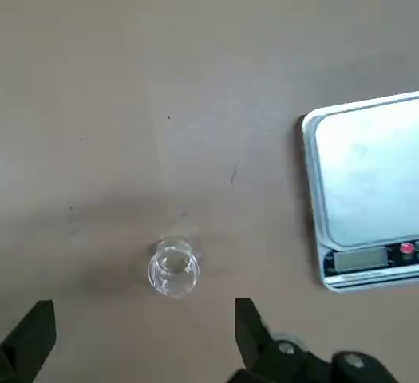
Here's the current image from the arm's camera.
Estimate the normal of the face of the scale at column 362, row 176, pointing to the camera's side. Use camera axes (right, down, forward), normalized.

x=0.09, y=0.12, z=-0.99

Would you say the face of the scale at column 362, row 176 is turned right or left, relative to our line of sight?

right

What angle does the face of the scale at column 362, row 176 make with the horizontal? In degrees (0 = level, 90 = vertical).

2°

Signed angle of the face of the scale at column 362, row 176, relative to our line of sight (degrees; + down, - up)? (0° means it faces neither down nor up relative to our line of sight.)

5

